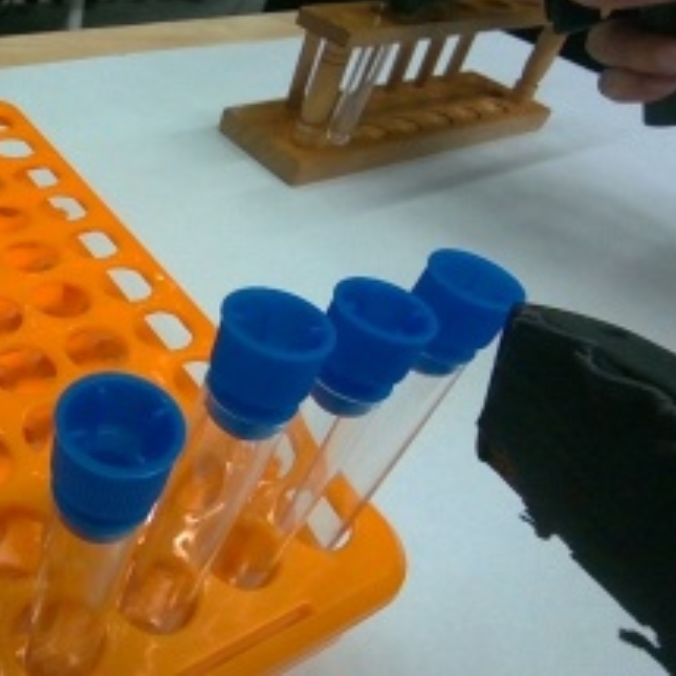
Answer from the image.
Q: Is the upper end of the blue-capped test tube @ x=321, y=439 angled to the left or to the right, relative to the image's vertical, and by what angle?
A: 28 degrees right
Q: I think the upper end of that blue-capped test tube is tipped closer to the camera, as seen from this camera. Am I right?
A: yes
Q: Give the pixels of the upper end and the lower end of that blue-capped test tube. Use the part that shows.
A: x=402, y=290 and x=240, y=589
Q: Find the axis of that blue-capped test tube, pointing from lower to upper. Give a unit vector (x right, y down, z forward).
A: [0.32, -0.69, -0.65]
